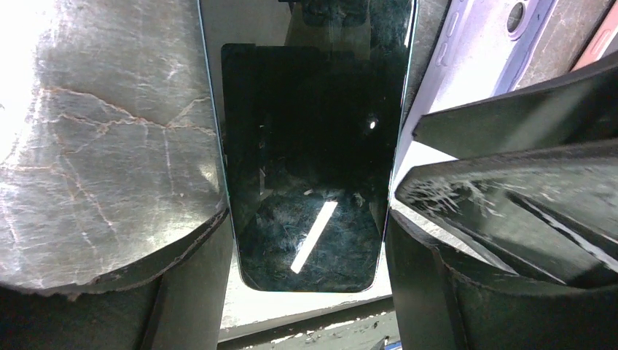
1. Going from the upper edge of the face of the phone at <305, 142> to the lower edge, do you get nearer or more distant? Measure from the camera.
More distant.
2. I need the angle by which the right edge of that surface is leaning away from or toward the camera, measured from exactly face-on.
Toward by 2°.
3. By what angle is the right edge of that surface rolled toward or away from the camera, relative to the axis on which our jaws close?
Toward by 1°.
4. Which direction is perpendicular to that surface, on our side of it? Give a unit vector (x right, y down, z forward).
x=-0.02, y=0.44, z=-0.90
